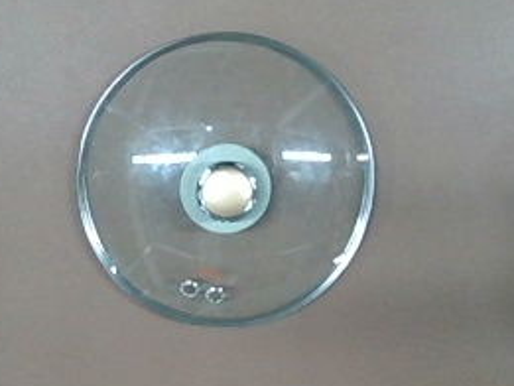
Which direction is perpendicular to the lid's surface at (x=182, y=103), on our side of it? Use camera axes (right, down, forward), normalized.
(0.08, 0.10, -0.99)
